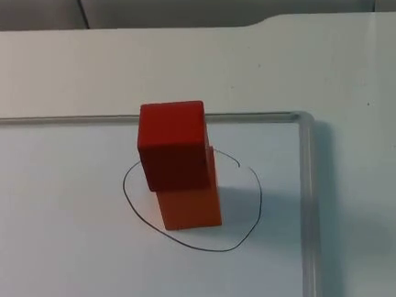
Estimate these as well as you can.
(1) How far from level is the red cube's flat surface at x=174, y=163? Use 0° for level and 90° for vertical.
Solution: 88°.
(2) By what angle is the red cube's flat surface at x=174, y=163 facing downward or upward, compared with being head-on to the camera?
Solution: 44° down.
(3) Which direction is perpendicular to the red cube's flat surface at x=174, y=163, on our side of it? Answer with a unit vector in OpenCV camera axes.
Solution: x=0.03, y=0.68, z=-0.74
